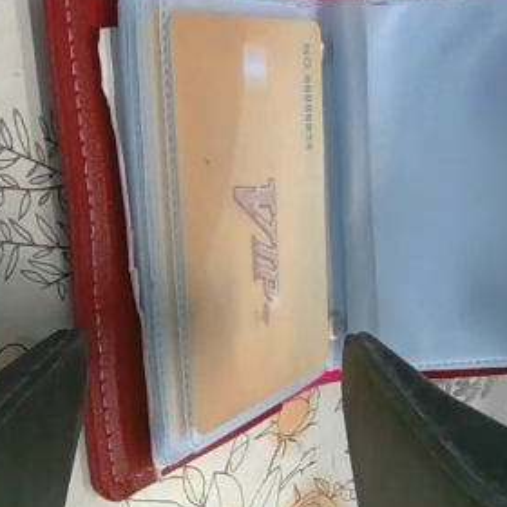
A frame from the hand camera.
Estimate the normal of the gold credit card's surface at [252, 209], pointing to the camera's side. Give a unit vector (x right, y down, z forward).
[0.76, 0.09, -0.65]
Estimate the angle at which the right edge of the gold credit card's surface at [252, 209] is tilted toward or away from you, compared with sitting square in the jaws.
47° away.
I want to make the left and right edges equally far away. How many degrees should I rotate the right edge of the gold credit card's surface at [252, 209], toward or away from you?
Turn it 49° toward me.
